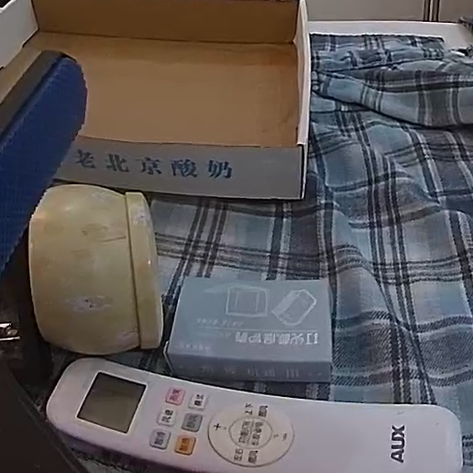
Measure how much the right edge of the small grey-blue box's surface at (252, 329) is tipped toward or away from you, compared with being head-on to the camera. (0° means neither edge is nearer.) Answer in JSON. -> {"direction": "toward", "degrees": 3}
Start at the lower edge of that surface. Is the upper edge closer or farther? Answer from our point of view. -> Farther
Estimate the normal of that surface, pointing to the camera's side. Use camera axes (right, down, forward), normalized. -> x=-0.05, y=-0.69, z=-0.73
